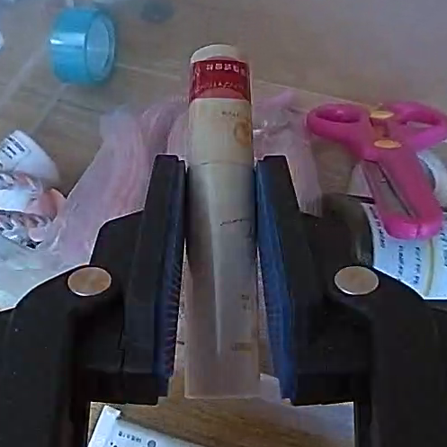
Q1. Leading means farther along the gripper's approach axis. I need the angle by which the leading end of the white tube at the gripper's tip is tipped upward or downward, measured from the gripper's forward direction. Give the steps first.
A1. Ends: upper (x=221, y=46); lower (x=222, y=397)
Axis, lower to upper (right, down, forward): (-0.01, -0.98, 0.21)
Fingers: (-0.02, -0.56, 0.83)
Result: 44° upward

